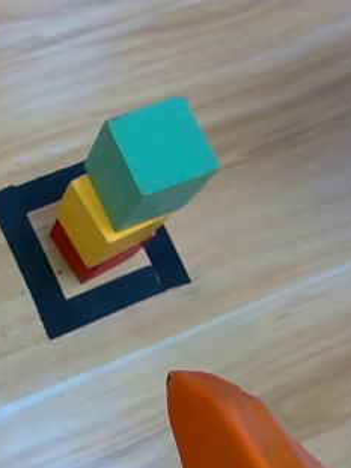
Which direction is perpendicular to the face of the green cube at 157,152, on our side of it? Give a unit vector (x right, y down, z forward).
x=0.36, y=-0.36, z=-0.86

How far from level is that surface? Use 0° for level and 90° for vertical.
1 degree

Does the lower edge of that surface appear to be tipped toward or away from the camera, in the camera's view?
toward

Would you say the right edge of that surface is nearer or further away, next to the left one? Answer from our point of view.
further away

